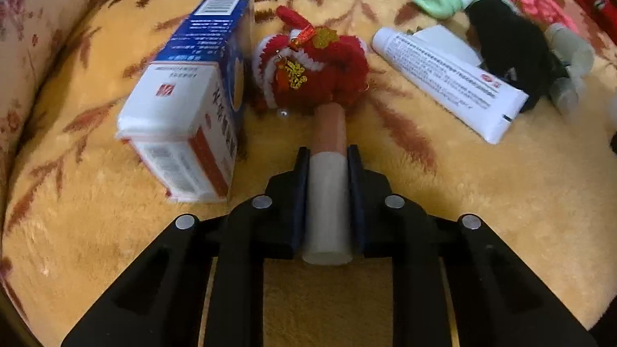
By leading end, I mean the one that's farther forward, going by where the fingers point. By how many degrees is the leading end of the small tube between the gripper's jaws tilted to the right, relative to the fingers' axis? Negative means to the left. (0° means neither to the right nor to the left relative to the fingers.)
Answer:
1
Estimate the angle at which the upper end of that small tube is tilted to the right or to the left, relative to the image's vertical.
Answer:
0 degrees
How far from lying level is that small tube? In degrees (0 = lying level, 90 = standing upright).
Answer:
10 degrees
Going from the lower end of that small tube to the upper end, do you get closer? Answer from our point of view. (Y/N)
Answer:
N
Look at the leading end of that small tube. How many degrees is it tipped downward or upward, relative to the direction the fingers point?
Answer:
Upward by 22 degrees
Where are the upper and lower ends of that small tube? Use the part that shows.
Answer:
(328, 103) and (327, 265)
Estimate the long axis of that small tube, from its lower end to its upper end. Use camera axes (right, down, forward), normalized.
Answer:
[0.06, -0.82, 0.57]
